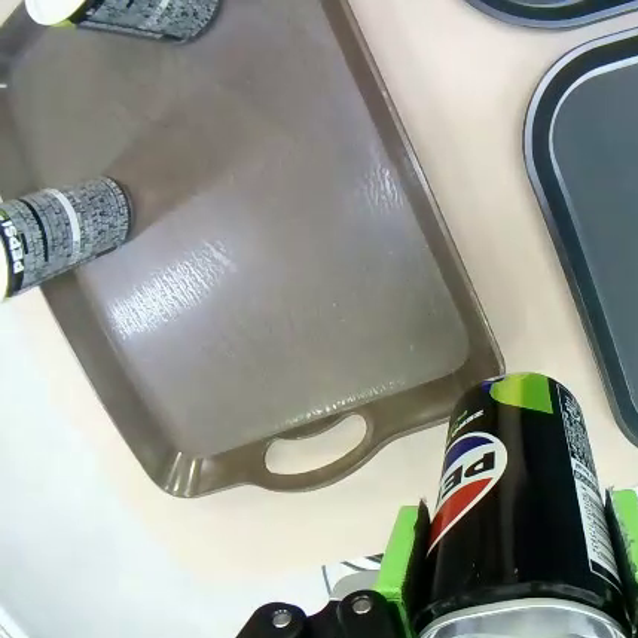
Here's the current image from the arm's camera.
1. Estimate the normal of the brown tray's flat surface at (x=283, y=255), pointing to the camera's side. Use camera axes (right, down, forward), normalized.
[-0.31, 0.35, -0.88]
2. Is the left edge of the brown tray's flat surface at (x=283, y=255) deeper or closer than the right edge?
deeper
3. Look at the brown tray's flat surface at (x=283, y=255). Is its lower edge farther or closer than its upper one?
farther
